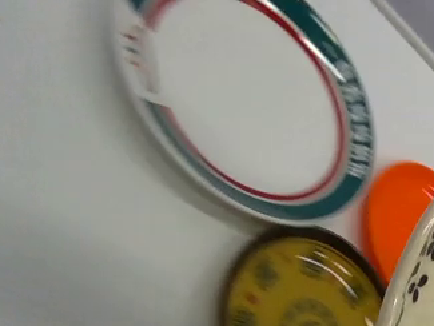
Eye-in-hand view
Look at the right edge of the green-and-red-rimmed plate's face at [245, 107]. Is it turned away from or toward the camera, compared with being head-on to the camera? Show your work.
Normal (right, down, forward): (0.48, -0.41, -0.77)
Result: away
